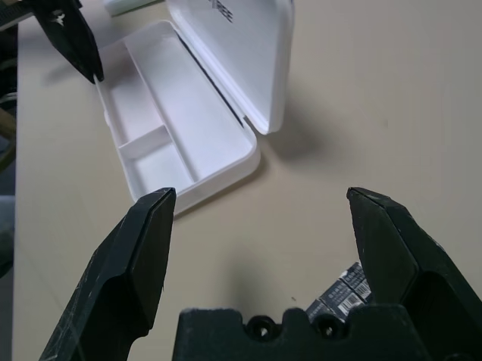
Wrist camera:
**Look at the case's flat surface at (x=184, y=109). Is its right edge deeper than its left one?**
No

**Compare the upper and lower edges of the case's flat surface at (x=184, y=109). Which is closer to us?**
Lower

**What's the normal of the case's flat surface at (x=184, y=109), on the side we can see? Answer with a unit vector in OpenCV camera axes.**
(-0.19, -0.54, -0.82)

